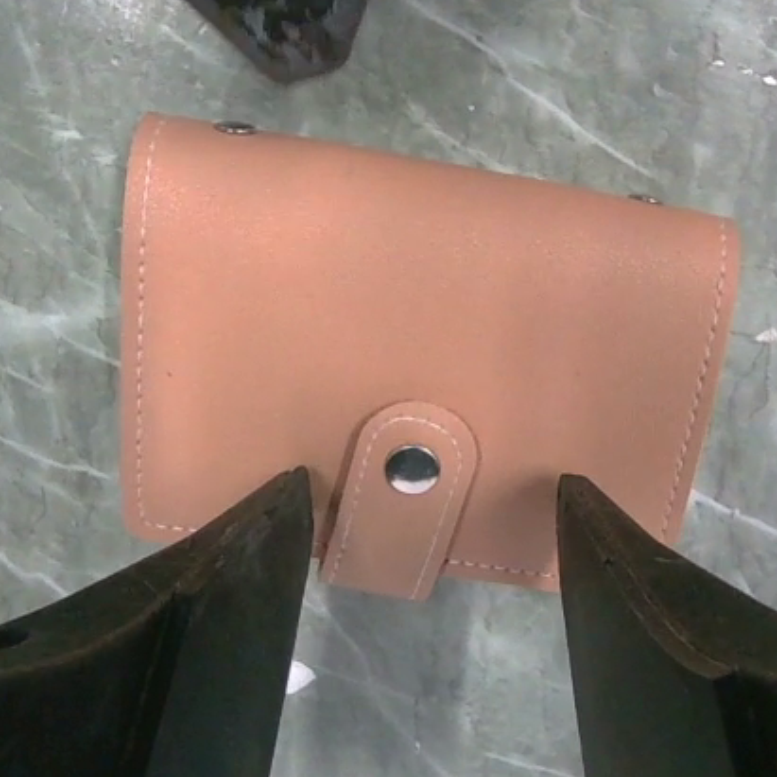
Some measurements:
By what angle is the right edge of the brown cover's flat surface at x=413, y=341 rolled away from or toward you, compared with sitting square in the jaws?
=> 1° away
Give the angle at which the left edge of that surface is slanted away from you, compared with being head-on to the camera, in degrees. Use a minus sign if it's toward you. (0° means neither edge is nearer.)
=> 3
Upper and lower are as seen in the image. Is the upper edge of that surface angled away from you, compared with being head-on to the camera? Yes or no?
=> no
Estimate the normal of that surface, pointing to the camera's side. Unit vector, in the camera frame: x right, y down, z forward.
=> [-0.07, 0.29, -0.95]
